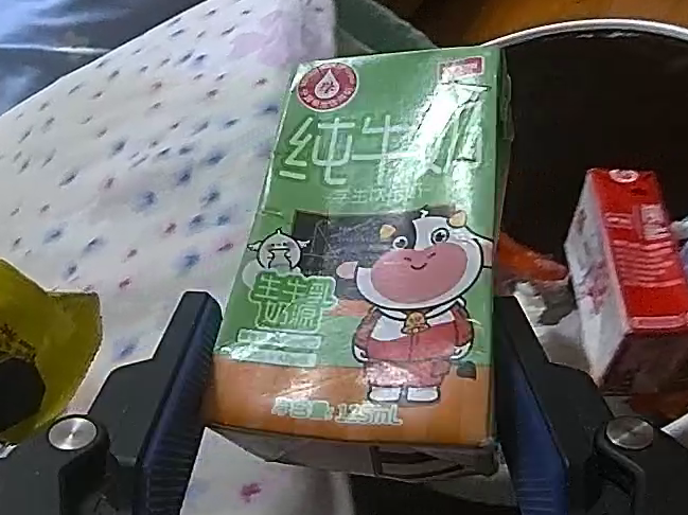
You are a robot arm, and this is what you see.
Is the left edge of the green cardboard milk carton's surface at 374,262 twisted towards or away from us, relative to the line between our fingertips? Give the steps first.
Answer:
Normal (right, down, forward): (-0.25, -0.44, -0.86)
Line between the fingertips: (1.00, 0.00, 0.00)
Result: Away
